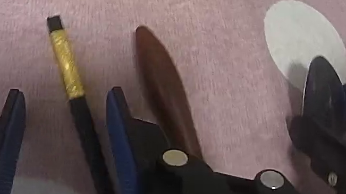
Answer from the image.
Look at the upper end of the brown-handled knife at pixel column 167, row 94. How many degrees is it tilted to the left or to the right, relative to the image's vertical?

21 deg left

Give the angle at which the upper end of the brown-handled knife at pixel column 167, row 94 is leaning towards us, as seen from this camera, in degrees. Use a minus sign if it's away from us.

-12

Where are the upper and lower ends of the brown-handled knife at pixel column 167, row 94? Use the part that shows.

column 139, row 25 and column 191, row 163

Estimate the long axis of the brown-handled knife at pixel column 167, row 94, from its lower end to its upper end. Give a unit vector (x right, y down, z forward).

[-0.36, -0.91, 0.18]

